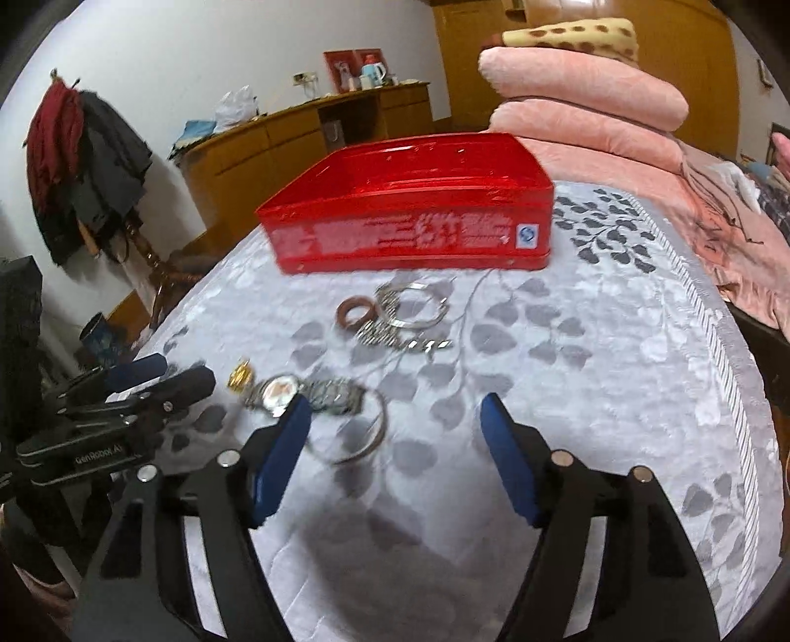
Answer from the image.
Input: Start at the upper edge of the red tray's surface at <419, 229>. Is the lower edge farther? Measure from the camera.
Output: yes
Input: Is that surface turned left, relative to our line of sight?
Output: yes
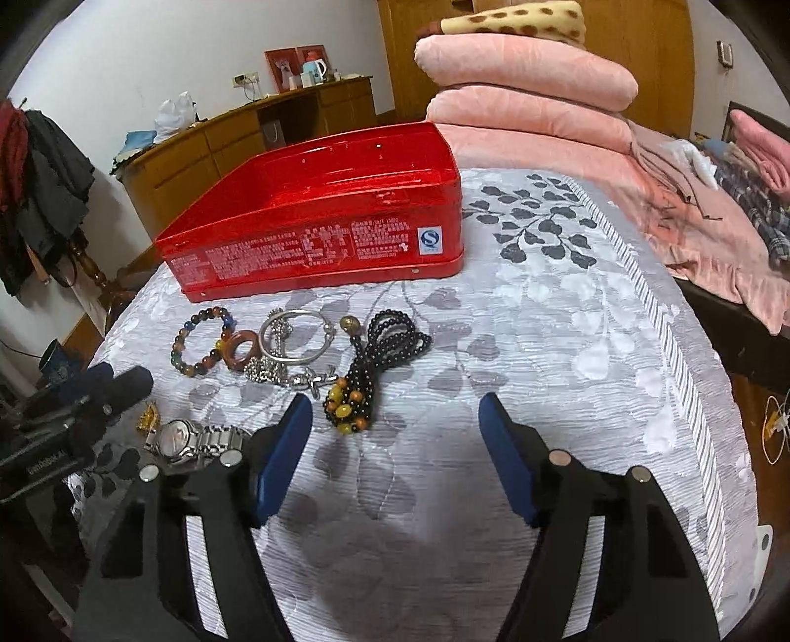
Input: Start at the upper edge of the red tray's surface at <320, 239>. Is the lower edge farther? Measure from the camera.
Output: yes
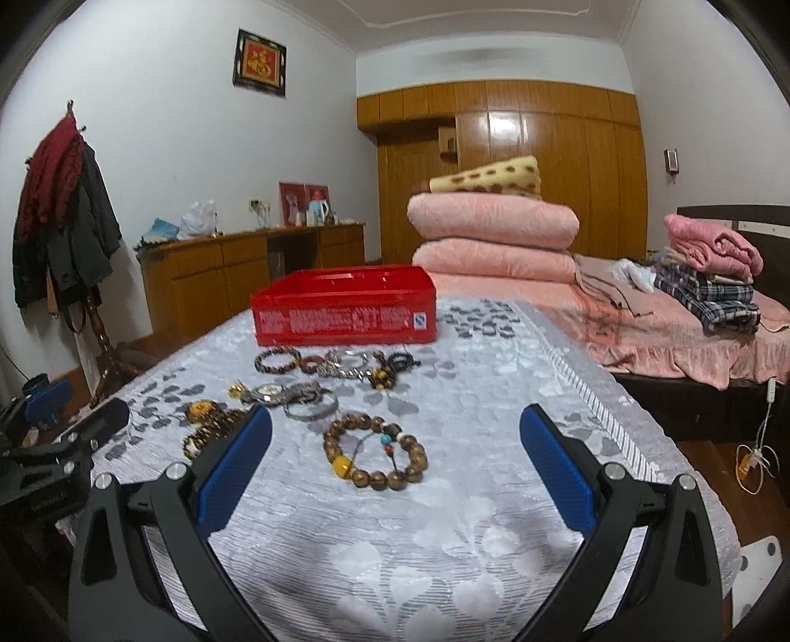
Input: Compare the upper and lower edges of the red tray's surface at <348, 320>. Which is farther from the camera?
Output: lower
